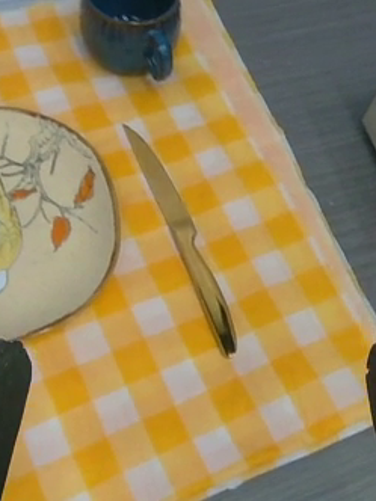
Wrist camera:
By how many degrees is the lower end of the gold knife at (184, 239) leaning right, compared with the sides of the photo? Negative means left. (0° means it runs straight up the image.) 24
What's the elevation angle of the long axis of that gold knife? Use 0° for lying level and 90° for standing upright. 0°
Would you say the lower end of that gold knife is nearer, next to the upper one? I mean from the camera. yep
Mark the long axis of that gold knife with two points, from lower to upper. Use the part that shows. (235, 354) and (133, 122)
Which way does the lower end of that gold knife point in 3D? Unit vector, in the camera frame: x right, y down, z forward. x=0.37, y=0.84, z=-0.39
